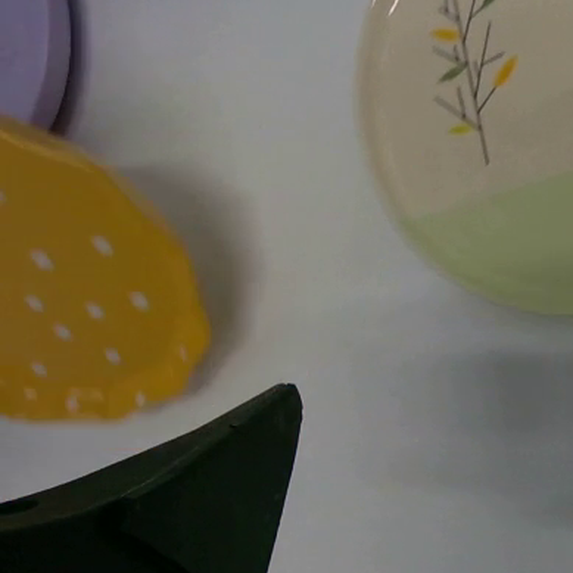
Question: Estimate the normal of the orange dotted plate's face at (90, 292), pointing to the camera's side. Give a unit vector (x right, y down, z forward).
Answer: [-0.21, 0.56, -0.80]

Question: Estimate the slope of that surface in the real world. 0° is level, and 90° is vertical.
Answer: 41°

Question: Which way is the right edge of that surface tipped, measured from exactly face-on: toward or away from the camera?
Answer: toward

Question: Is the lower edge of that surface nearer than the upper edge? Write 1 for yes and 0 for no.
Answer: 0

